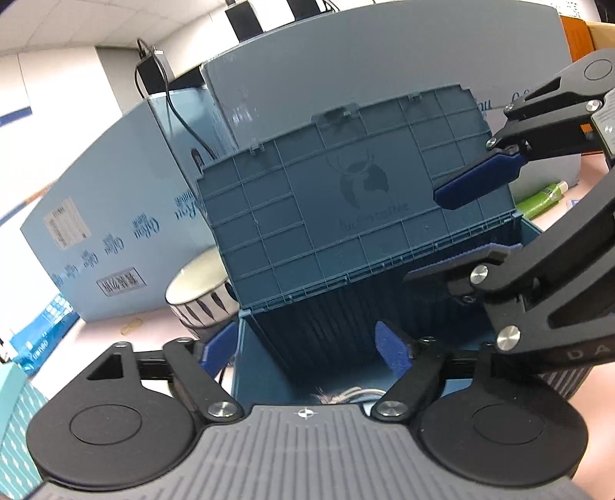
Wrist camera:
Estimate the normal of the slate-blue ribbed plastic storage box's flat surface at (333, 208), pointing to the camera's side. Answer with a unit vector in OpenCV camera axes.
[-0.09, 0.10, -0.99]

